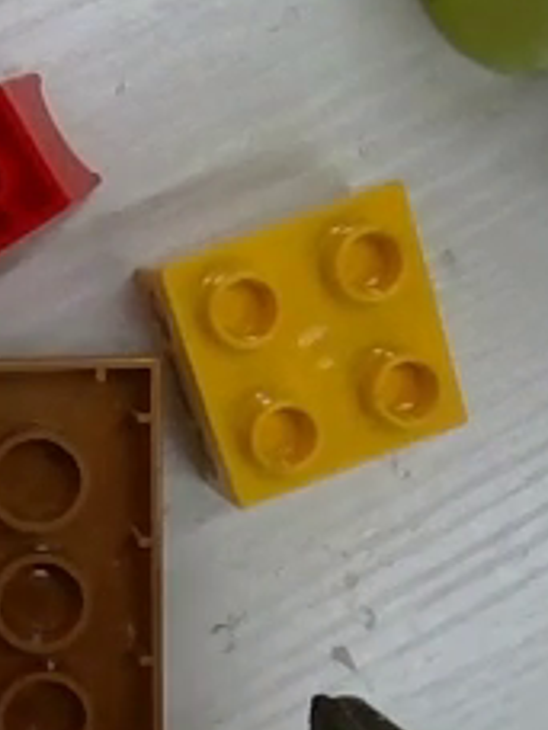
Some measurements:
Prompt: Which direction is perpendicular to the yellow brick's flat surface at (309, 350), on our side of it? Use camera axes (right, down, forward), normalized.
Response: [0.26, 0.08, -0.96]

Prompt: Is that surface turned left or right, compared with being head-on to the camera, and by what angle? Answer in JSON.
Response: {"direction": "right", "degrees": 17}

